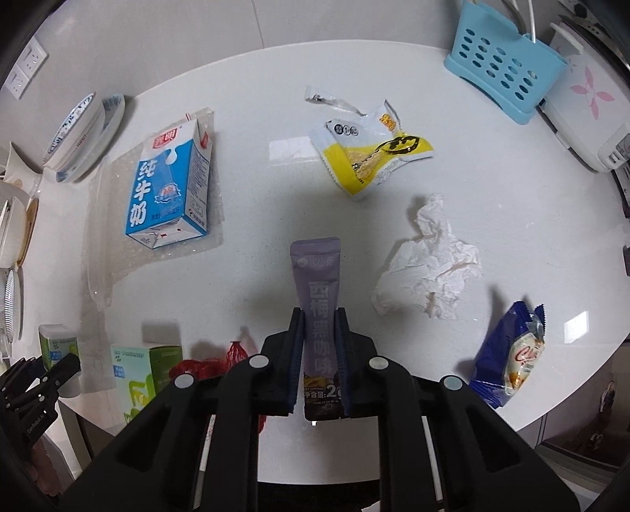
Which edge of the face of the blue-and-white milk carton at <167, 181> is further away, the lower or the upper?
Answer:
Upper.
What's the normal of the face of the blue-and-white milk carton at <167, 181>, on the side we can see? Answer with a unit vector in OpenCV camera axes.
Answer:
x=-0.06, y=-0.27, z=-0.96
